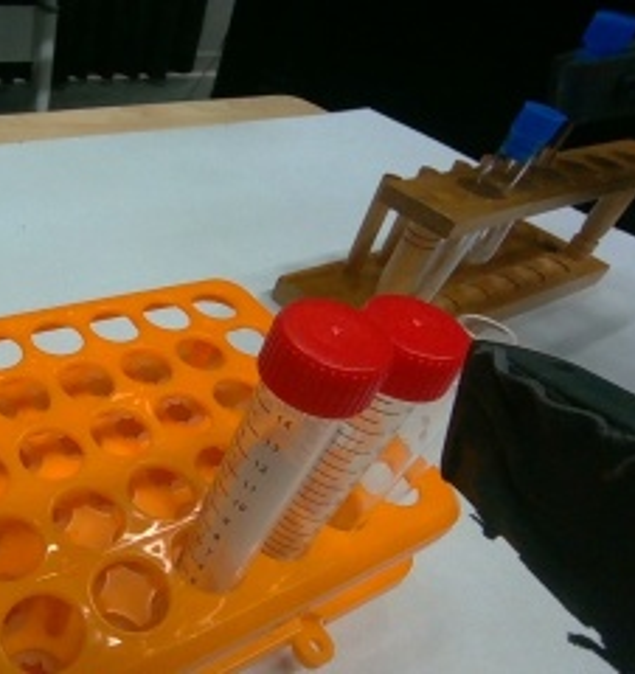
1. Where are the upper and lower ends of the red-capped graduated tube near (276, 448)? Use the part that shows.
(353, 308) and (199, 588)
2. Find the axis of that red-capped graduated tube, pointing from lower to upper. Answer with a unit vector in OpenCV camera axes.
[0.37, -0.75, -0.55]
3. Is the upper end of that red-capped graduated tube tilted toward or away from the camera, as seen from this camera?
Toward the camera
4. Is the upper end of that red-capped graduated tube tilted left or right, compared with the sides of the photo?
Right
